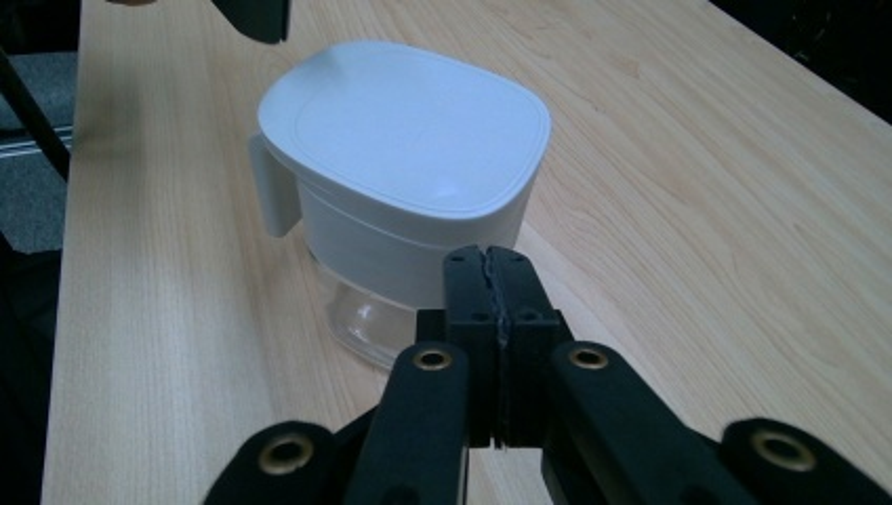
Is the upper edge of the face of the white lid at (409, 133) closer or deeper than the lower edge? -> Deeper
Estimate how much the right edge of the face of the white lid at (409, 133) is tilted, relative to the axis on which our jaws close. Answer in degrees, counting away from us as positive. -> 5
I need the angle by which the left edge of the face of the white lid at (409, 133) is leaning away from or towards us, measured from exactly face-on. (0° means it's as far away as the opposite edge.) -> Towards us by 4°
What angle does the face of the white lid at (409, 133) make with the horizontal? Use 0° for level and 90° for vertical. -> 1°
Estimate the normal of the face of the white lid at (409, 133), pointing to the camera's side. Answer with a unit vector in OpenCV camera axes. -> (0.11, -0.57, -0.81)
